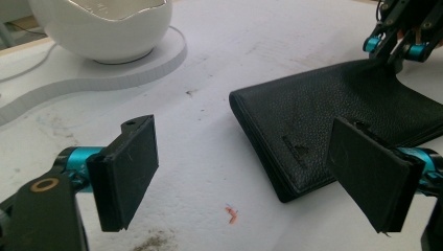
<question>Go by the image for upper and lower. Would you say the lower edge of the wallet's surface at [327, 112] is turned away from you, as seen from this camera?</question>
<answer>No.</answer>
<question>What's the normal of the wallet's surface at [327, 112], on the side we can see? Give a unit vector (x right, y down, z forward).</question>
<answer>[0.06, -0.62, -0.78]</answer>
